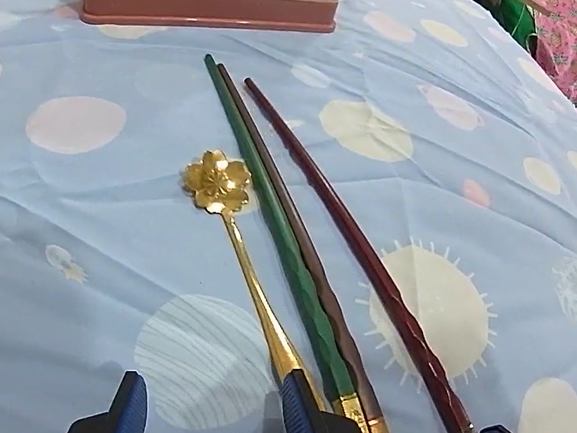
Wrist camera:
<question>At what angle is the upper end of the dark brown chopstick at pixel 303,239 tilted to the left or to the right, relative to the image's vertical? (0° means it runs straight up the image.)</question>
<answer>left by 24 degrees</answer>
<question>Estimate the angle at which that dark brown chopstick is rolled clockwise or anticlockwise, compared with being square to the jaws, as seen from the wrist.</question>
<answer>anticlockwise by 20 degrees</answer>
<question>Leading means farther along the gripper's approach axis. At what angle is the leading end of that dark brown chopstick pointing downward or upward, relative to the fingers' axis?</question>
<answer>up by 44 degrees</answer>
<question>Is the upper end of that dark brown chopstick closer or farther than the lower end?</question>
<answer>farther</answer>
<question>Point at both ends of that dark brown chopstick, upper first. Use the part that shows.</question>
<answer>219,64 and 375,420</answer>
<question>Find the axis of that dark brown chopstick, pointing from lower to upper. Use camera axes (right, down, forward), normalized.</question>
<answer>(-0.34, -0.78, 0.53)</answer>
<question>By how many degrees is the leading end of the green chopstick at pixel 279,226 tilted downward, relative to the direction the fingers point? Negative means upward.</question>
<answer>-44</answer>
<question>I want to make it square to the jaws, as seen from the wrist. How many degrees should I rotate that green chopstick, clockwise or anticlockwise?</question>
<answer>turn it clockwise by 19 degrees</answer>
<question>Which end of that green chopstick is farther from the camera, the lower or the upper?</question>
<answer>upper</answer>
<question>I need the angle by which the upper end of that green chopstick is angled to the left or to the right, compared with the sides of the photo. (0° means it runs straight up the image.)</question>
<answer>left by 21 degrees</answer>
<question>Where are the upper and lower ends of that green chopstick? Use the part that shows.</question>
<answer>206,55 and 342,400</answer>
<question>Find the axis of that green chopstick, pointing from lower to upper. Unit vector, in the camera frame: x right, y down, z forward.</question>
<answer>(-0.32, -0.78, 0.54)</answer>
